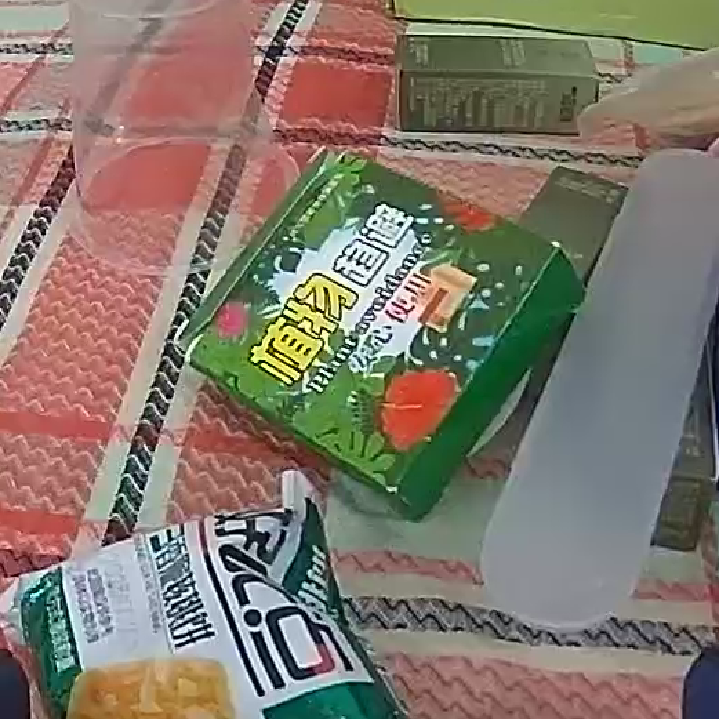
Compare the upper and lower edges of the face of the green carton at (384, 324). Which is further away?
the upper edge

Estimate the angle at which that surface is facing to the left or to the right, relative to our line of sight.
to the left by 22°

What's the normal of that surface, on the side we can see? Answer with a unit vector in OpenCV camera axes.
(-0.36, -0.42, -0.83)

